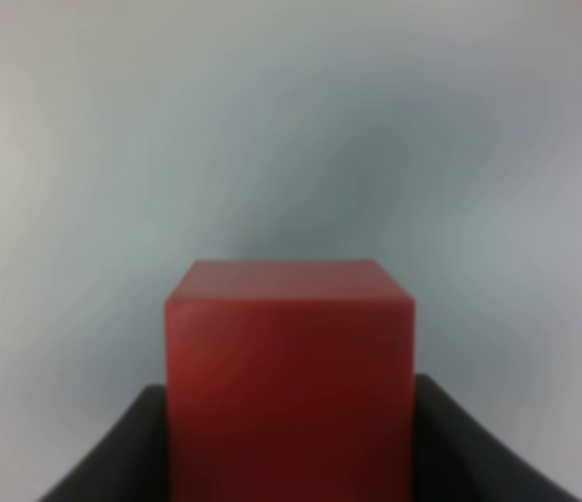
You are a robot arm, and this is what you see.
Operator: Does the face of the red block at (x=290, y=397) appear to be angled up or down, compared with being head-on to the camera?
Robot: Down
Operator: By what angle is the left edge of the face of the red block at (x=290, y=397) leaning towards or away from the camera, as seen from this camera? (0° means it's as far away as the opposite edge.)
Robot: Towards by 3 degrees
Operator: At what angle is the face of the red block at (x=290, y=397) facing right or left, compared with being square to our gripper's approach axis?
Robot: Left by 1 degree
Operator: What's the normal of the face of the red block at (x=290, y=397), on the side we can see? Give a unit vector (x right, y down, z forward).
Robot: [0.05, 0.15, -0.99]
